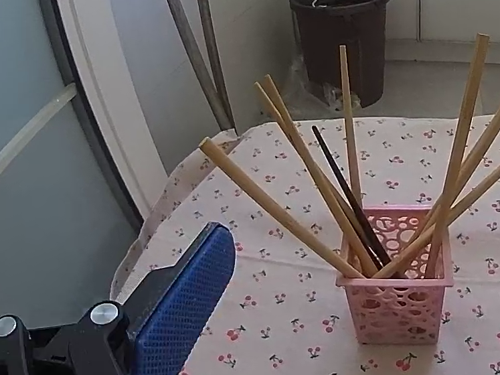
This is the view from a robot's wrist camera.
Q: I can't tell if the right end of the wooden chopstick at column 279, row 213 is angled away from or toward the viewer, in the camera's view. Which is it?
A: away
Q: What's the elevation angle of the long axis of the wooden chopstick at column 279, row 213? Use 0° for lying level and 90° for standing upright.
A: 58 degrees
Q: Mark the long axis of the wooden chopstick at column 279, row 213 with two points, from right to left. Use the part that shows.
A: column 360, row 281 and column 202, row 140
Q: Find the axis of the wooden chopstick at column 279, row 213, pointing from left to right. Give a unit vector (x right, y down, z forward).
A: (0.69, 0.63, 0.35)
